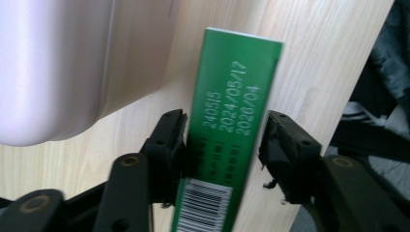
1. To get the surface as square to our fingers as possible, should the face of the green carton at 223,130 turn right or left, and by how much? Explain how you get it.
Normal (right, down, forward): (-0.10, 0.24, -0.97)
Fingers: (0.00, -0.30, 0.95)
Result: turn it right by 6°
